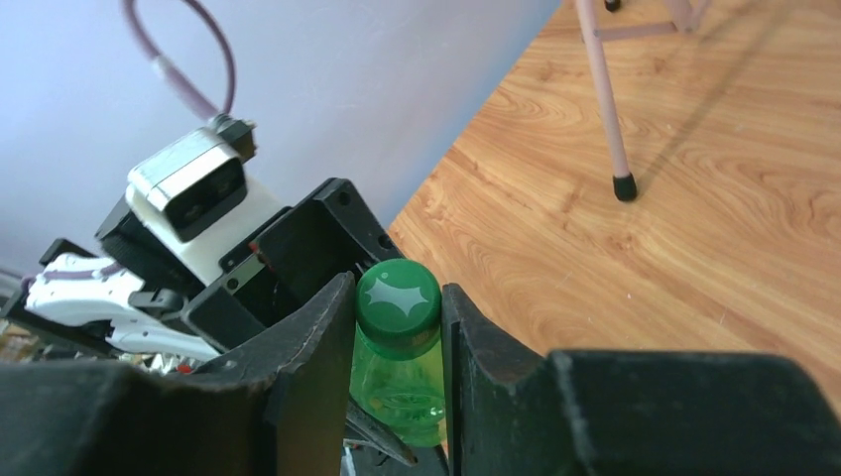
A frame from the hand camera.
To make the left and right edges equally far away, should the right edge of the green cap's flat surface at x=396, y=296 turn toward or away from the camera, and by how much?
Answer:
turn it away from the camera by 8 degrees
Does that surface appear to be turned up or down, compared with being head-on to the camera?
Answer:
up
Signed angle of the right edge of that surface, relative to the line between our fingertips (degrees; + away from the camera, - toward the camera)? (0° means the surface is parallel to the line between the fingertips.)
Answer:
-4
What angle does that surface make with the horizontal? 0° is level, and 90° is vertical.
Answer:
43 degrees
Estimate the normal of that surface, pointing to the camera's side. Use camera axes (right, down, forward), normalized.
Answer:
x=-0.09, y=-0.50, z=-0.86
